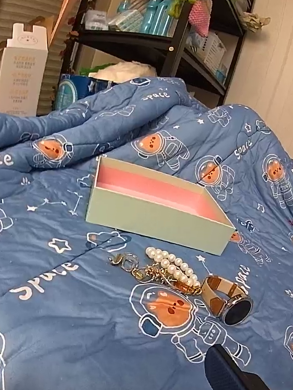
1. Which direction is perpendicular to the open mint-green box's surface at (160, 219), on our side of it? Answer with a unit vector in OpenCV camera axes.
(0.12, 0.37, -0.92)
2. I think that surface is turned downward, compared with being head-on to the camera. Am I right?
yes
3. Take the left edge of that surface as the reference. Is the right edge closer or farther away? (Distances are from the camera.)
farther away
